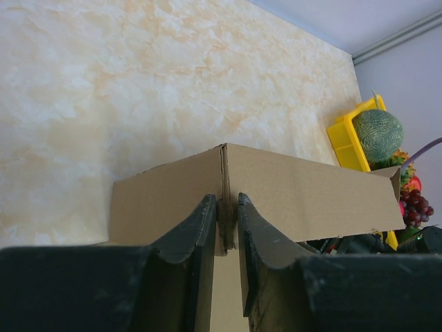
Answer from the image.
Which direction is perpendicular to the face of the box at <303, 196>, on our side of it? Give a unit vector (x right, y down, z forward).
(0.62, -0.27, -0.74)
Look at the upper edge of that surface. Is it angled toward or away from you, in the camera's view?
away
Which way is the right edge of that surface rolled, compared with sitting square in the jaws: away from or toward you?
away
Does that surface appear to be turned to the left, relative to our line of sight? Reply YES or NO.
NO
